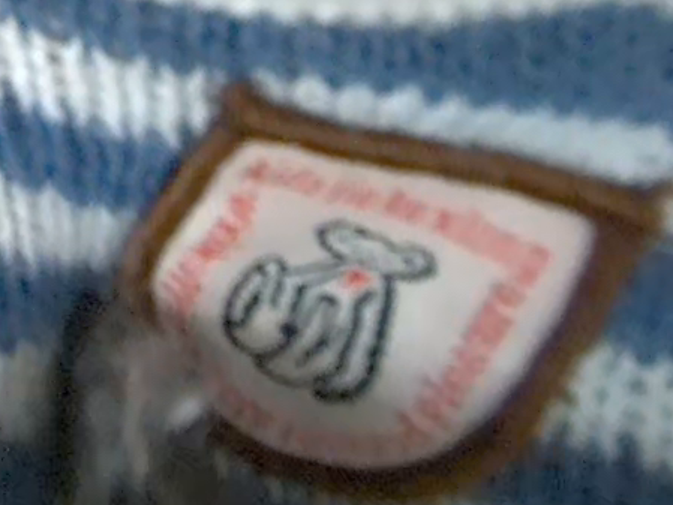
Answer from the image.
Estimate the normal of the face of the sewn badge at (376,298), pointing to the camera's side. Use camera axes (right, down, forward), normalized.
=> (0.27, 0.52, -0.81)
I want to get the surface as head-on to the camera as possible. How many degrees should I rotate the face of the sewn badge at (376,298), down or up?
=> turn it 35 degrees up
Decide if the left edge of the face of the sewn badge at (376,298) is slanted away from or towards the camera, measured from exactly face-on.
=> towards
